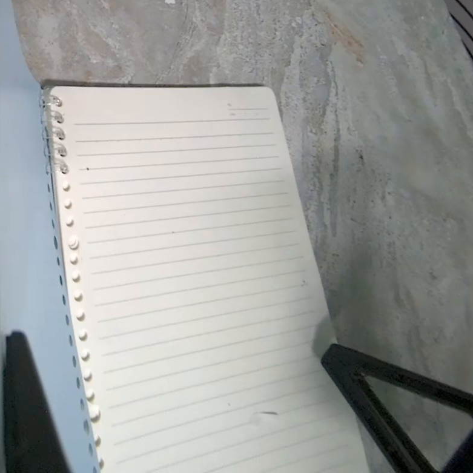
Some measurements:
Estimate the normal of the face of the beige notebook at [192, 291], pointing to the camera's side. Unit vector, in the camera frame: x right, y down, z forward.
(0.69, -0.04, -0.73)
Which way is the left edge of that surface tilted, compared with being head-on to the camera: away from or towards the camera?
Towards.
